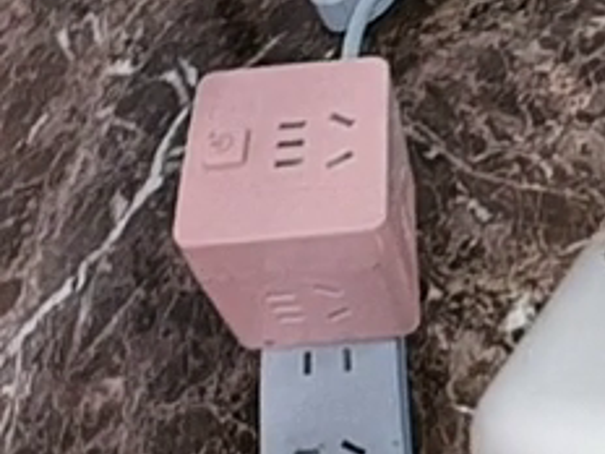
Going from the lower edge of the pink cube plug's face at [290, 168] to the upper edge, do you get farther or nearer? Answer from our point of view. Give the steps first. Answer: Normal (right, down, forward): x=-0.24, y=-0.53, z=-0.81
Result: farther
